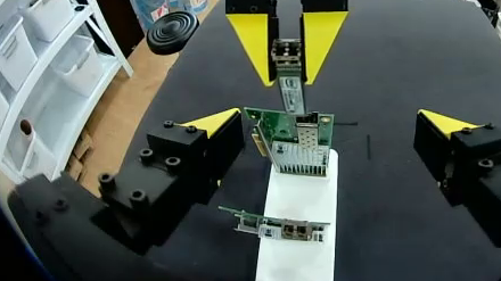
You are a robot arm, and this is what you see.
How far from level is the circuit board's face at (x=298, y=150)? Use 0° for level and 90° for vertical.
89°
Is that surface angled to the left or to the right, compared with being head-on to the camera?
left
